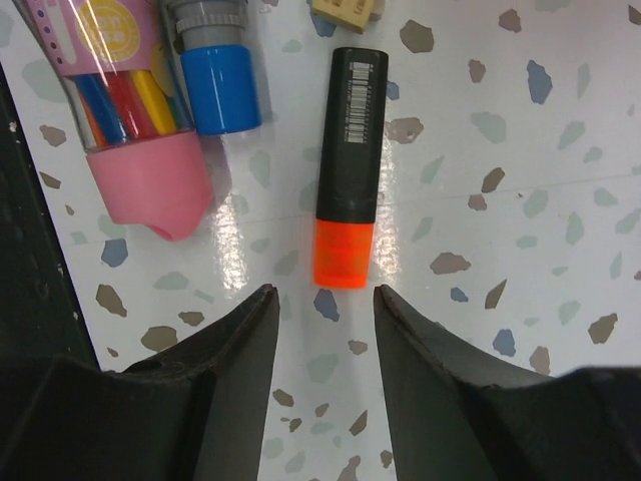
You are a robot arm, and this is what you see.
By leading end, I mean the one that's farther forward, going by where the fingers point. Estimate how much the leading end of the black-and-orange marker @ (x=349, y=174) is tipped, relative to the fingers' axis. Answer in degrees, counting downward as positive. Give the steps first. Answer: Ends: upper (x=360, y=48); lower (x=339, y=288)
Axis, lower to upper (right, down, forward): x=0.07, y=-0.97, z=-0.24
Fingers: x=0.01, y=-0.76, z=0.65
Result: -54
